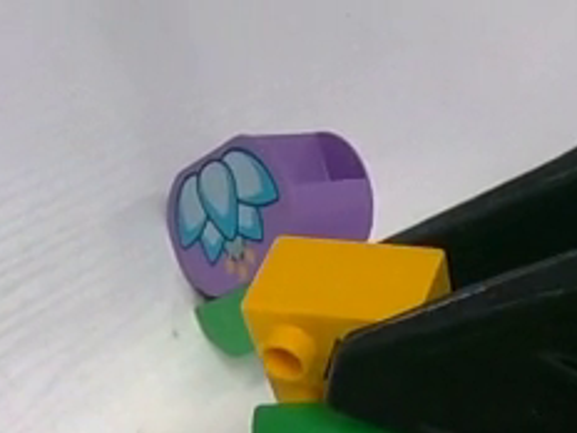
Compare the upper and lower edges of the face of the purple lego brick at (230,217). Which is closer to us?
The upper edge

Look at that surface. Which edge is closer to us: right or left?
The right edge

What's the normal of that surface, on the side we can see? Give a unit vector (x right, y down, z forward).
(-0.78, 0.14, -0.62)

